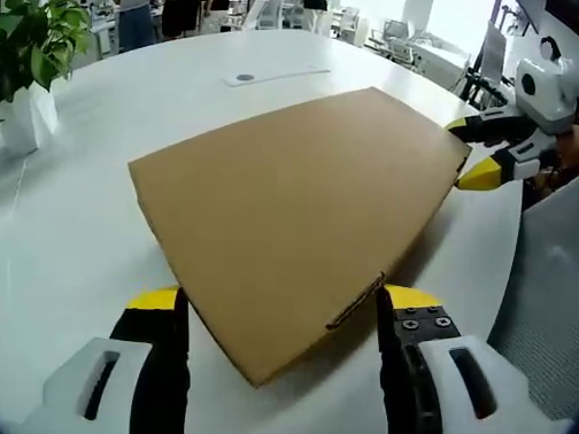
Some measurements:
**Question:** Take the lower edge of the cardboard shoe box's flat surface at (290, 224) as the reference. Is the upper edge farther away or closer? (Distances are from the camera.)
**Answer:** farther away

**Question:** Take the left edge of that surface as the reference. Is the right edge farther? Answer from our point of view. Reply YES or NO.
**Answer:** YES

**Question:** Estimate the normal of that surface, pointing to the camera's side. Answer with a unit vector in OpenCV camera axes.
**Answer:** [0.12, -0.60, -0.79]

